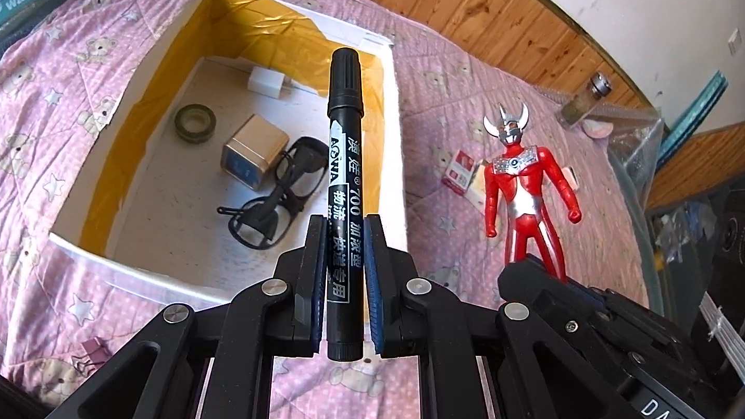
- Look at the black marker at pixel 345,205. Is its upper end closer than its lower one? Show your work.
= Ends: upper 345,48; lower 344,361
Axis, lower to upper (right, down, forward): x=-0.03, y=-0.97, z=0.22
Result: No
